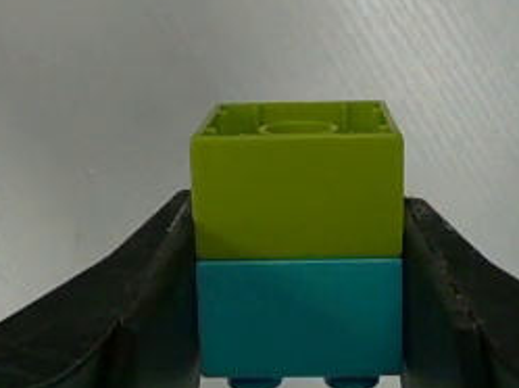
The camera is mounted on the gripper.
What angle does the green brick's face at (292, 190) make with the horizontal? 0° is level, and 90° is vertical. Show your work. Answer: Normal (right, down, forward): x=-0.11, y=0.25, z=-0.96
Up: x=-0.10, y=-0.10, z=-0.99
Result: 20°
